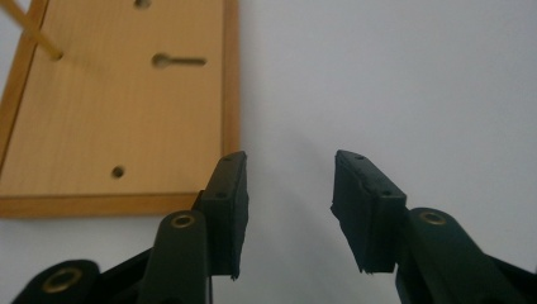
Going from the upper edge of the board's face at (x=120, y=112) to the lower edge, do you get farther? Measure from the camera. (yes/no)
No.

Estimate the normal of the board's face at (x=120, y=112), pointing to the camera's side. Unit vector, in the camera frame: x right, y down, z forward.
(0.14, -0.30, -0.94)

